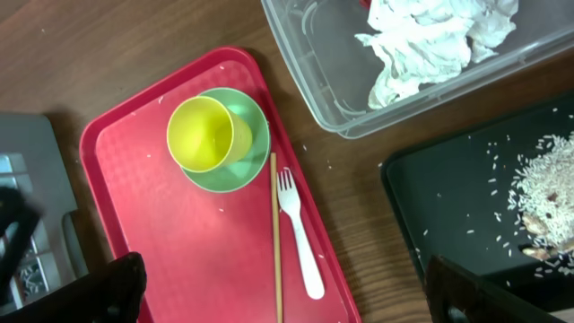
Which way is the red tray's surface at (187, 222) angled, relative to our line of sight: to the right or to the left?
left
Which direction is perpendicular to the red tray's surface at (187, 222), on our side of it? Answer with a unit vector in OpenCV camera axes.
x=-0.24, y=0.02, z=-0.97
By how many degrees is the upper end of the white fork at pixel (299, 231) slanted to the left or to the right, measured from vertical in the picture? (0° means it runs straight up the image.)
16° left
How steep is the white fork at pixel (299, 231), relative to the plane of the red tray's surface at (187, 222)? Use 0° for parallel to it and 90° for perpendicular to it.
2°
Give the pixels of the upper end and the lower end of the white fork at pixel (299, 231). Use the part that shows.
(281, 170) and (318, 299)
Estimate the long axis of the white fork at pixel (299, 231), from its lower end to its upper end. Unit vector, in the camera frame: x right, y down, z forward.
x=-0.28, y=-0.96, z=0.02
